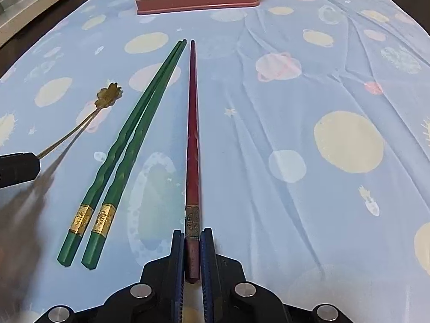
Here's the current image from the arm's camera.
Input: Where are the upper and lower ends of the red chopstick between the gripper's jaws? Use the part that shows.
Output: column 192, row 40 and column 192, row 283
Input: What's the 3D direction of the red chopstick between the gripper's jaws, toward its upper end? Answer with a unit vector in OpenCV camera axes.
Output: [-0.05, -0.77, 0.64]
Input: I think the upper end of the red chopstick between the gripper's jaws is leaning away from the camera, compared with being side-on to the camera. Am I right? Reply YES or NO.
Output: YES
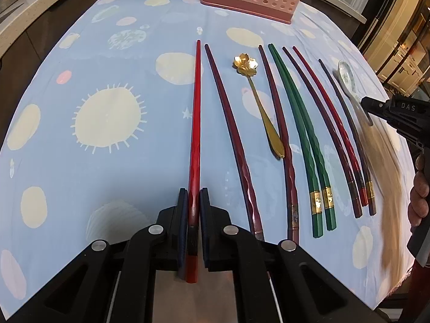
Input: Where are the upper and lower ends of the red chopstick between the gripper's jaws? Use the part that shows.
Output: column 198, row 40 and column 191, row 283
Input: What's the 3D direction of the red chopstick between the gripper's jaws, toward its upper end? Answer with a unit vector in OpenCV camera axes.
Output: [-0.02, -0.92, 0.38]
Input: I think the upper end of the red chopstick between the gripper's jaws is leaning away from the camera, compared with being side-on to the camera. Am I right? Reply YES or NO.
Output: YES
